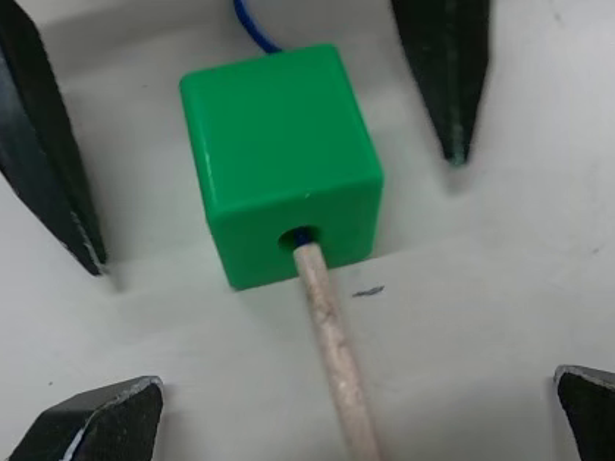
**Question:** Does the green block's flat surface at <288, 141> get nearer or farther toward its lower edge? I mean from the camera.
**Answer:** nearer

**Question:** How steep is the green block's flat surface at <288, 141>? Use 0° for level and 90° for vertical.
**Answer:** 2 deg

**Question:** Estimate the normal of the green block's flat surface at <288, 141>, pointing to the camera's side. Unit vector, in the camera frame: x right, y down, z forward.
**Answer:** x=-0.02, y=-0.50, z=-0.87

